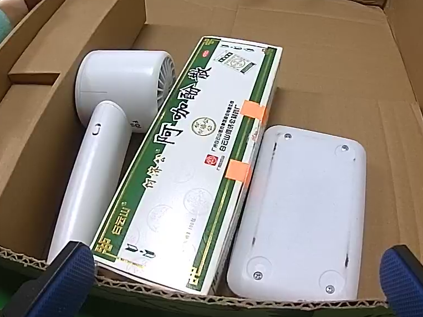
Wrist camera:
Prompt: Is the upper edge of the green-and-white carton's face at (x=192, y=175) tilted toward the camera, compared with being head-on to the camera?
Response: No.

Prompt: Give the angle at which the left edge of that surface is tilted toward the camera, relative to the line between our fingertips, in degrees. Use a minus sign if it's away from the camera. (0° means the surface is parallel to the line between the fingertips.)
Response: 0

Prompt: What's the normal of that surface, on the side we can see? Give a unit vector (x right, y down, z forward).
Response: (-0.04, -0.57, -0.82)

